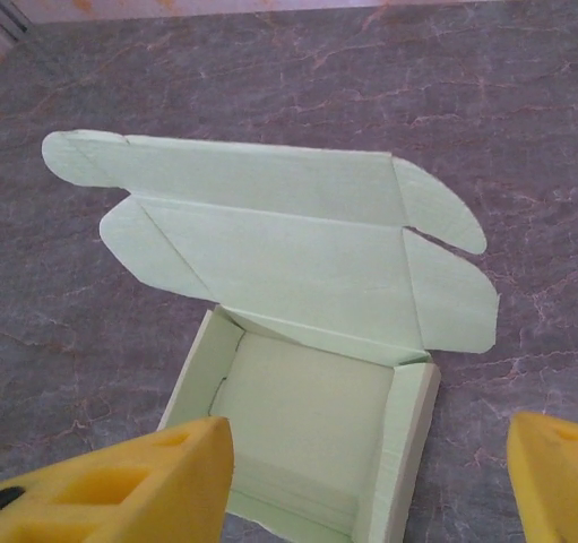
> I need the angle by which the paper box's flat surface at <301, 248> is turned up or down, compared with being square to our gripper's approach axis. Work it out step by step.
Normal (right, down, forward): (-0.38, 0.79, -0.47)
Fingers: (0.16, -0.44, 0.88)
Result: 30° down
